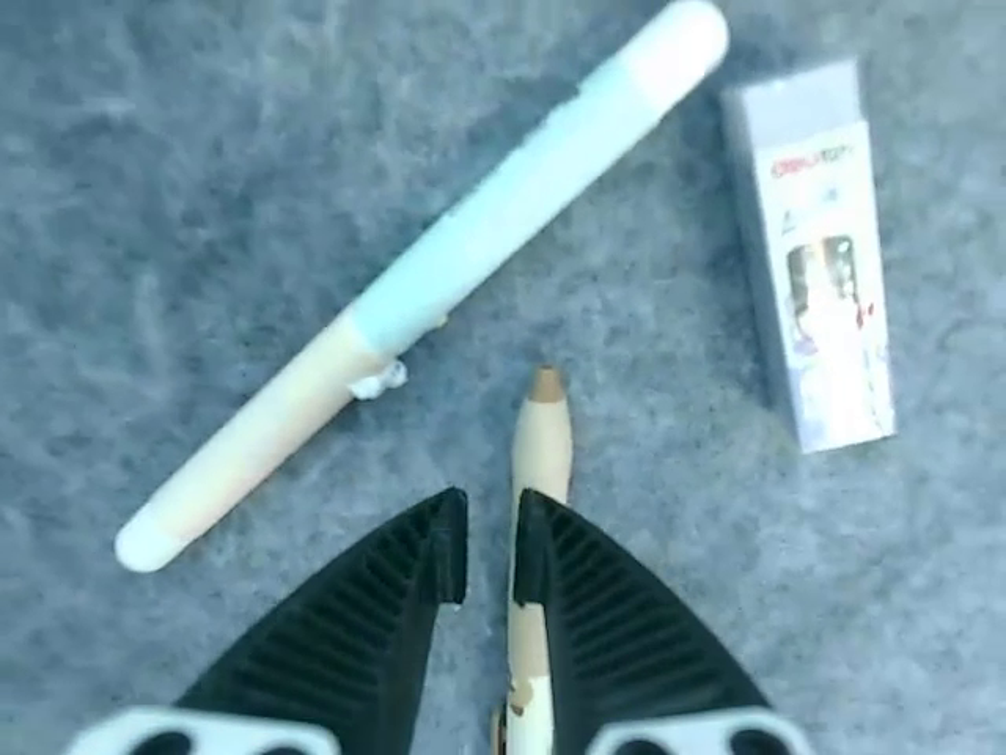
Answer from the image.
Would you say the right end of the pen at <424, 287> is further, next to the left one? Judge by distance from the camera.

no

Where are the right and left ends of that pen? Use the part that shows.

<718, 9> and <125, 567>

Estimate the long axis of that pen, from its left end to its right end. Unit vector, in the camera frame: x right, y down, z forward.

(0.73, -0.62, -0.29)

